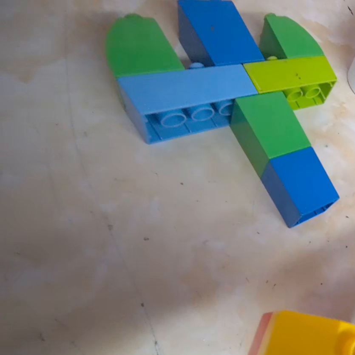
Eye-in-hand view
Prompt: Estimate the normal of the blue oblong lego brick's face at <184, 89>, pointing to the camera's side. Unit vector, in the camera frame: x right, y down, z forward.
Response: (-0.02, -0.36, -0.93)

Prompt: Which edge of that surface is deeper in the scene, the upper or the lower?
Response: the upper edge

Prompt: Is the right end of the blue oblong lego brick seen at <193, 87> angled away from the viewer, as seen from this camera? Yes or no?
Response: yes

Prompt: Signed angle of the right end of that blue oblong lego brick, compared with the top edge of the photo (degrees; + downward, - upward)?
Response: -9

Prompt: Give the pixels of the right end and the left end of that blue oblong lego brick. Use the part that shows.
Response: <252, 77> and <124, 98>

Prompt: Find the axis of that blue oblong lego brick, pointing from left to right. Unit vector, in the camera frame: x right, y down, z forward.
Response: (0.90, -0.41, 0.14)

